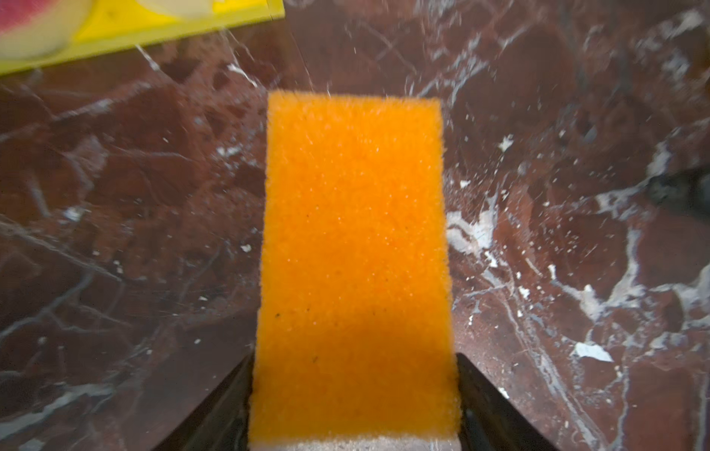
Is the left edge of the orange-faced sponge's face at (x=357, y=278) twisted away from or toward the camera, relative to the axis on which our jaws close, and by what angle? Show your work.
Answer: Normal (right, down, forward): (0.09, -0.19, -0.98)
Line between the fingertips: (1.00, 0.00, 0.01)
Result: 5 deg toward
